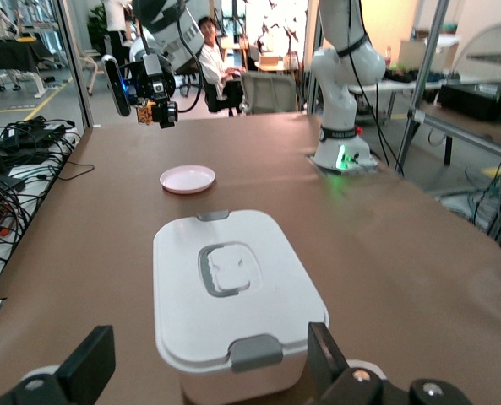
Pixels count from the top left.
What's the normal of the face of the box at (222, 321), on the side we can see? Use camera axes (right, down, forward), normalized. (0.02, -0.86, -0.51)
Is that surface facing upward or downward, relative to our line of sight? up
